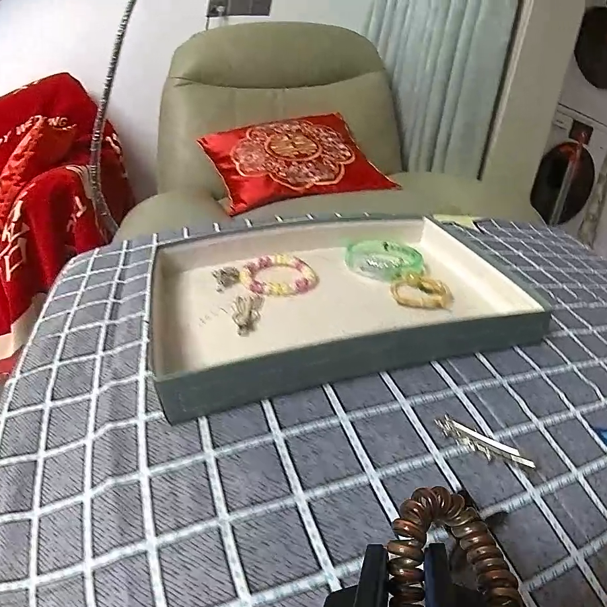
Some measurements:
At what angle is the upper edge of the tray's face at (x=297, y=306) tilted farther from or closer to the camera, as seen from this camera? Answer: 58° farther from the camera.
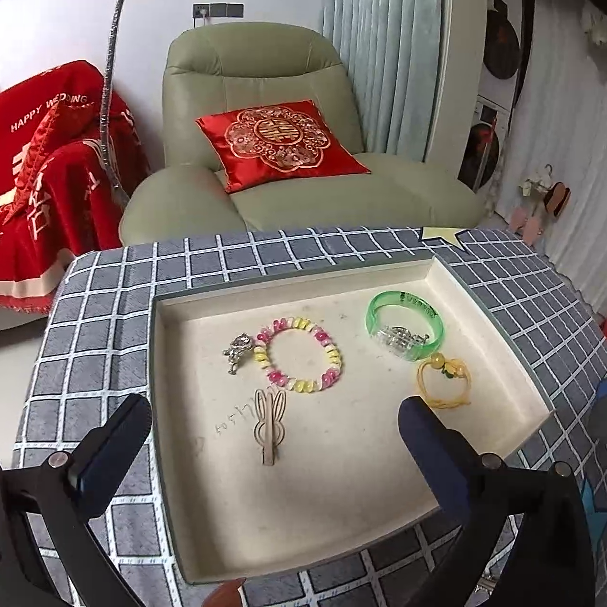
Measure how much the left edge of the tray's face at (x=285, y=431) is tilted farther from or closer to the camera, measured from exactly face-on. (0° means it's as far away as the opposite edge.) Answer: 4° closer to the camera.
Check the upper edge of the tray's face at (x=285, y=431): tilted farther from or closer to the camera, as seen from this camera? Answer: Farther from the camera.
